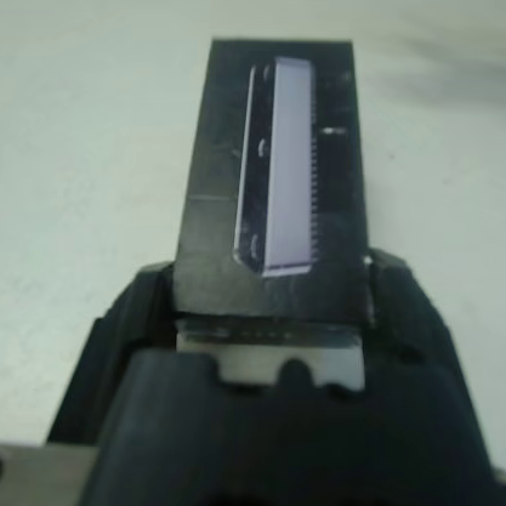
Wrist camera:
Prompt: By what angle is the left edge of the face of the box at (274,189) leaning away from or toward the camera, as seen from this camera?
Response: 0°.

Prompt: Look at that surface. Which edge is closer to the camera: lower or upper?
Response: The lower edge.

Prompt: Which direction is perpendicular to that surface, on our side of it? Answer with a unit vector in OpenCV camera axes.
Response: x=-0.05, y=-0.52, z=-0.85

